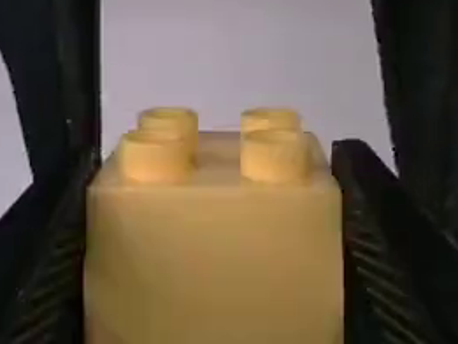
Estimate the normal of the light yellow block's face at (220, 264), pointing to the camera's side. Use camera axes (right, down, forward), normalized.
(-0.02, 0.26, -0.97)

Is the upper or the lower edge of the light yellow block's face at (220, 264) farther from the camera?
lower

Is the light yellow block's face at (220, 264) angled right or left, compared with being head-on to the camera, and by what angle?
left by 2°

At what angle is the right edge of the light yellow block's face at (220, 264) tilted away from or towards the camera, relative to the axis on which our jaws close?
towards by 2°

